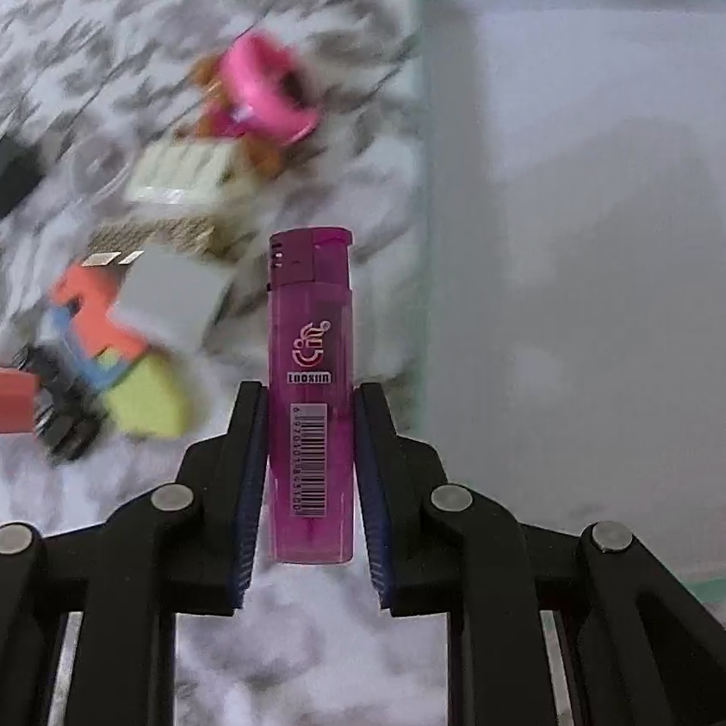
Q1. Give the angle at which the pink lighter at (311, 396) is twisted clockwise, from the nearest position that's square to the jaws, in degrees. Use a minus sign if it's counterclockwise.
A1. -1

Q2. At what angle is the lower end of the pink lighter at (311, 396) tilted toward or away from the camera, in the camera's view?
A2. 6 degrees toward

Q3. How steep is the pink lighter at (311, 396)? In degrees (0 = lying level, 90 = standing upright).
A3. 4 degrees

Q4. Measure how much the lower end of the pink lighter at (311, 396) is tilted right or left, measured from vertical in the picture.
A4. 1 degree right

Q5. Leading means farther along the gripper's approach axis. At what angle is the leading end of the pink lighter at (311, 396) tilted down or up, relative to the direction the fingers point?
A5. 55 degrees up

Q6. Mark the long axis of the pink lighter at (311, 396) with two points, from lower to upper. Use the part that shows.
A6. (314, 563) and (308, 227)

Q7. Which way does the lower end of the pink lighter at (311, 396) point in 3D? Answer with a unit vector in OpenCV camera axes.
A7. (0.04, 0.99, -0.15)

